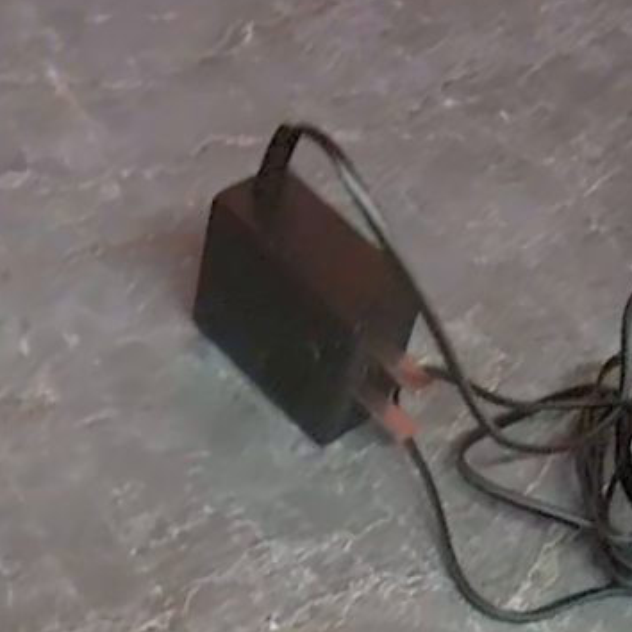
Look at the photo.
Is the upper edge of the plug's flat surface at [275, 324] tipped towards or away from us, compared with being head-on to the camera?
towards

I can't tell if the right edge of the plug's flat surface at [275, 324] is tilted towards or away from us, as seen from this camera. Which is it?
towards

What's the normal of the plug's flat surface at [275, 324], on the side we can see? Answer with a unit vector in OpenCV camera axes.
(-0.66, 0.31, -0.68)

